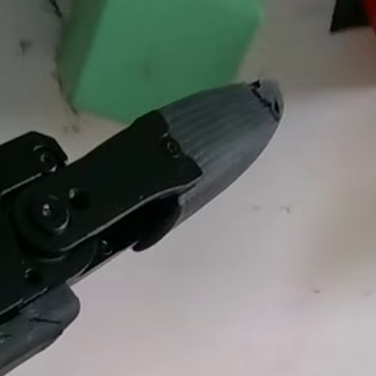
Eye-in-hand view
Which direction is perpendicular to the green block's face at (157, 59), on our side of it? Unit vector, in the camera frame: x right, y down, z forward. (0.24, 0.49, -0.84)
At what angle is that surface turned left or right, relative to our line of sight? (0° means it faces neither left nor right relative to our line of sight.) Right by 12°.
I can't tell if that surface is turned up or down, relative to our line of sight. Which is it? Down.
